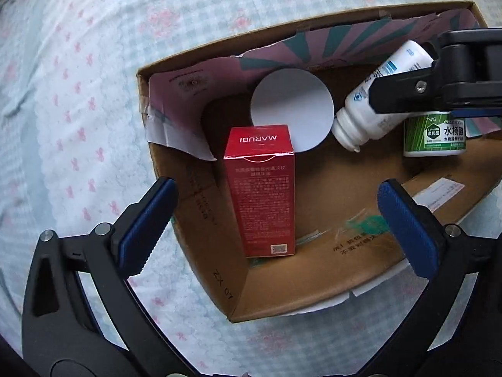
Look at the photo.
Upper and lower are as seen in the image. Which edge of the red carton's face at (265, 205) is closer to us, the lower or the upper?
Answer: the upper edge
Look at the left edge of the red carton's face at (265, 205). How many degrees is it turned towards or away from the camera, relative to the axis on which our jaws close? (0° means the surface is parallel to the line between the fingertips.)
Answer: towards the camera by 3 degrees
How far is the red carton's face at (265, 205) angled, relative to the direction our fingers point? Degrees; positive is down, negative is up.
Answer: 5
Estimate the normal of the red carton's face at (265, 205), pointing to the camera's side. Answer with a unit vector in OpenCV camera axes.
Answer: [-0.04, 0.62, -0.78]
